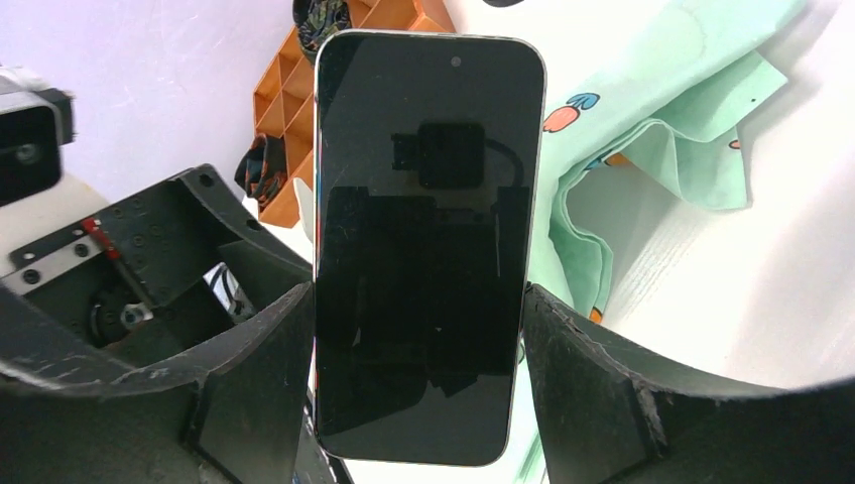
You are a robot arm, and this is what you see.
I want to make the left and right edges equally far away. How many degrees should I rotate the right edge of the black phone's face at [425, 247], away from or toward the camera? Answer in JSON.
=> {"turn": "toward", "degrees": 2}
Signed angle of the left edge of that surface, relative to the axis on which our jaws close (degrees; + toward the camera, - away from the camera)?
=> 2
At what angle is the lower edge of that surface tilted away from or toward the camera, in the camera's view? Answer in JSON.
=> {"direction": "away", "degrees": 10}
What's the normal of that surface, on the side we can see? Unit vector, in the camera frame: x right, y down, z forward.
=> x=0.03, y=0.16, z=-0.99
